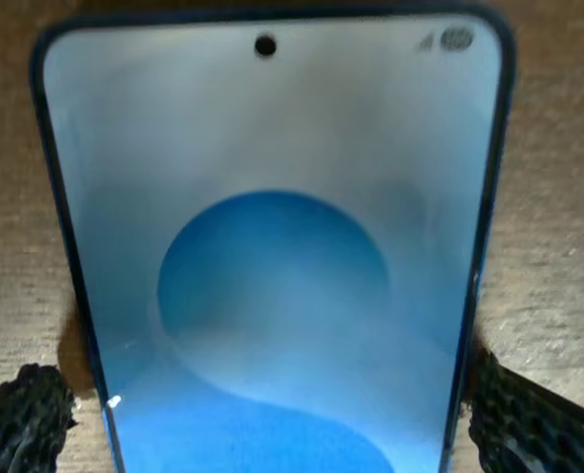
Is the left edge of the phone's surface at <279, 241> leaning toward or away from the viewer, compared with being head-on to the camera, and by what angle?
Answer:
Toward by 1°
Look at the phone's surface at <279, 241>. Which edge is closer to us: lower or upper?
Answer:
Upper
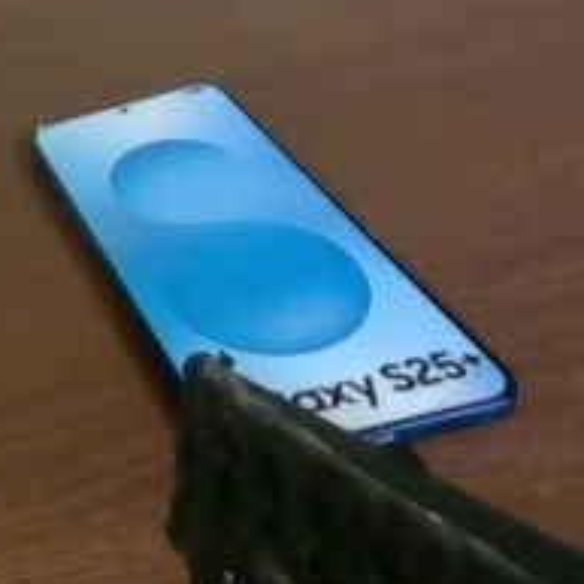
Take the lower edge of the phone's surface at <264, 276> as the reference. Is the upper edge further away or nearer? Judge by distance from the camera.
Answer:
Further away
